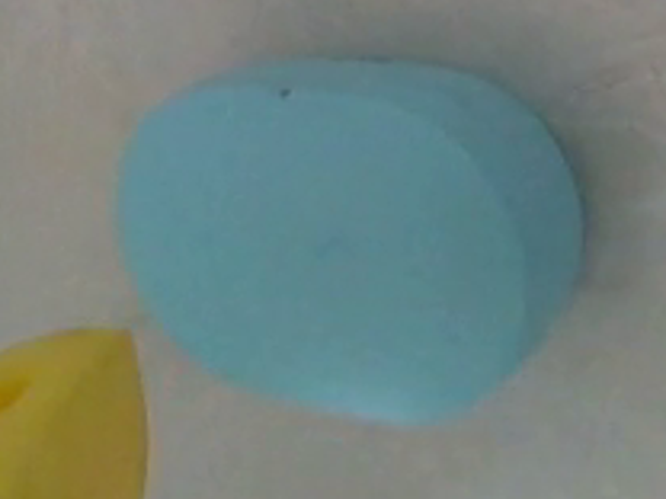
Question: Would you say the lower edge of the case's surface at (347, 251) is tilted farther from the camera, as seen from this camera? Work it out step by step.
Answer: Normal (right, down, forward): x=-0.55, y=0.34, z=-0.76
Result: Yes

